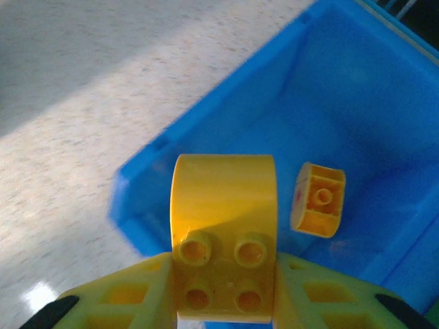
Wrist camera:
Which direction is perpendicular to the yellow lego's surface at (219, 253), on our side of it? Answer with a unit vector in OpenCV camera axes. [-0.03, 0.11, -0.99]
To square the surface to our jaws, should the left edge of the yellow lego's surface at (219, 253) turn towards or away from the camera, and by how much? turn it towards the camera by 1°
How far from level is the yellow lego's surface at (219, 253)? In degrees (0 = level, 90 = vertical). 21°
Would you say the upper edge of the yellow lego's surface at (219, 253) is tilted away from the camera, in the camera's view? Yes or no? no
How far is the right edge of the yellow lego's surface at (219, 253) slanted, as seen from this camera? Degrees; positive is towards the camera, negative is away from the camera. 2
